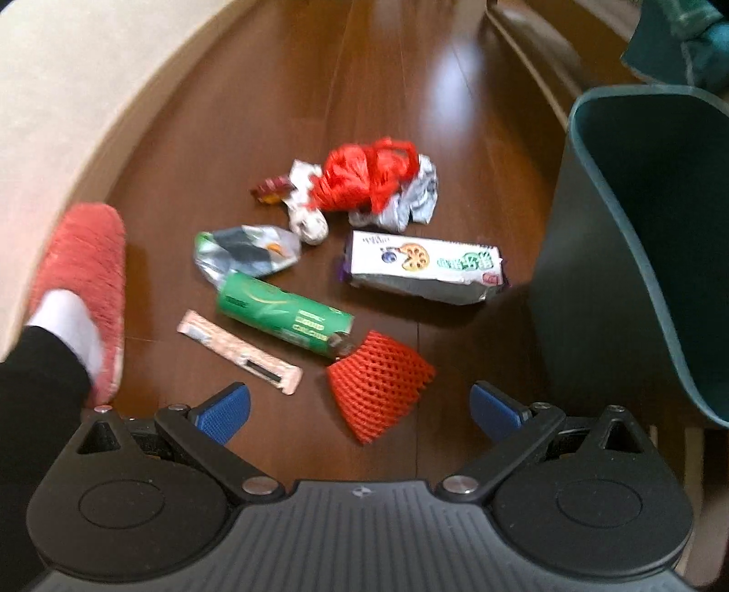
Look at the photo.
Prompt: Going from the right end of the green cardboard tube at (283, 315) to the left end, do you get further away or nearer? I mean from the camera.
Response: Further away.

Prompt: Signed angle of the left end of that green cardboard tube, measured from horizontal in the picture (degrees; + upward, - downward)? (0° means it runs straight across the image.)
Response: 23

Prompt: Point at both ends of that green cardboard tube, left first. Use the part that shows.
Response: (220, 288) and (346, 341)

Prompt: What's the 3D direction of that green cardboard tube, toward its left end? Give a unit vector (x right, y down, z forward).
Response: [-0.93, -0.36, 0.08]

